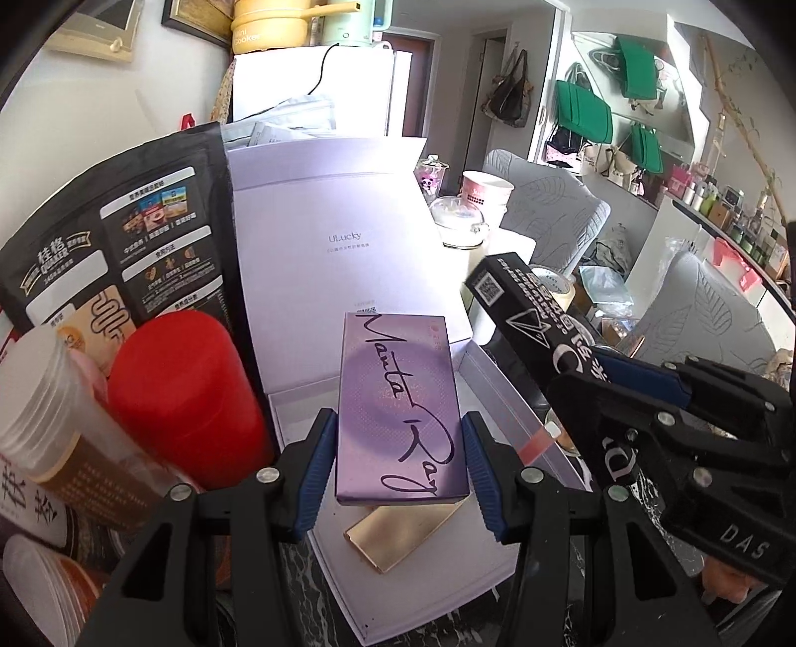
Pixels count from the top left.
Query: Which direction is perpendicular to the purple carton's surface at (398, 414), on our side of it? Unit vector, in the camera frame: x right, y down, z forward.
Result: (0.14, -0.63, -0.77)
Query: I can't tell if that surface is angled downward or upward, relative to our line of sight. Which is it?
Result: Up.
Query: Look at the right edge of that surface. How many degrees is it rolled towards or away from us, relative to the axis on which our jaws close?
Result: Away by 7 degrees.
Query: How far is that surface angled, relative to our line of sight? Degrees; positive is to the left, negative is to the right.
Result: -9
